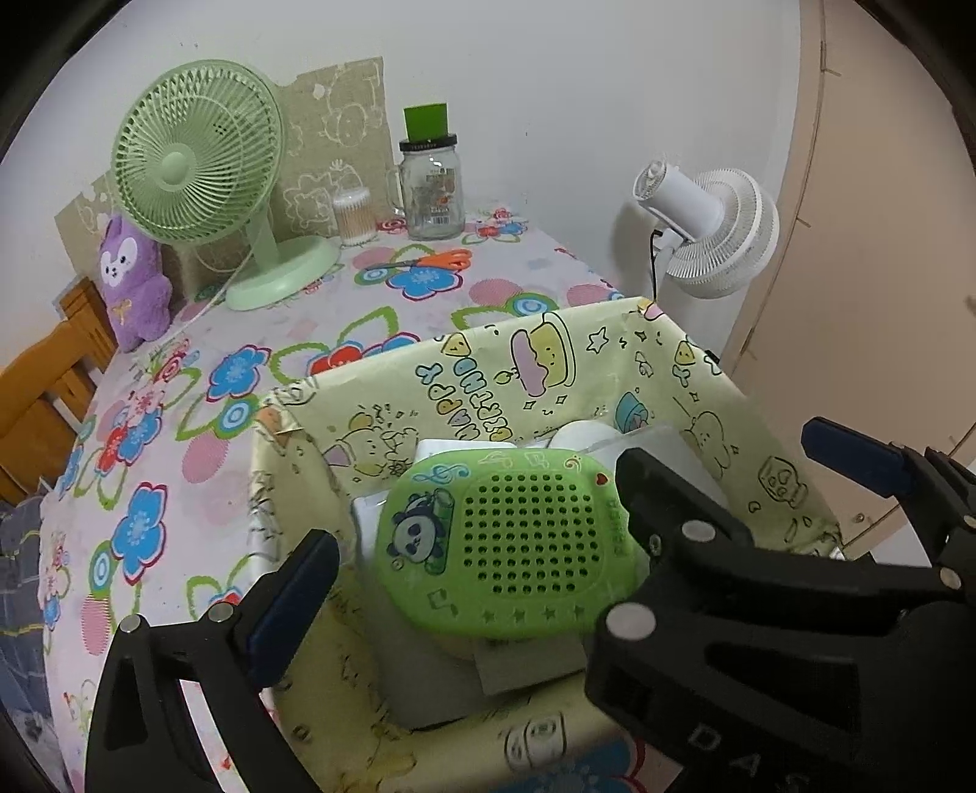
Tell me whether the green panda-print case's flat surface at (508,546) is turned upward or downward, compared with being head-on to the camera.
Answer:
Up
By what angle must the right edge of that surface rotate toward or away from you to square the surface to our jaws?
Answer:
Turn it away from me by 1°
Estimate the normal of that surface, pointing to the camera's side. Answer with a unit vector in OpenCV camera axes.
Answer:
x=-0.02, y=-0.69, z=-0.72
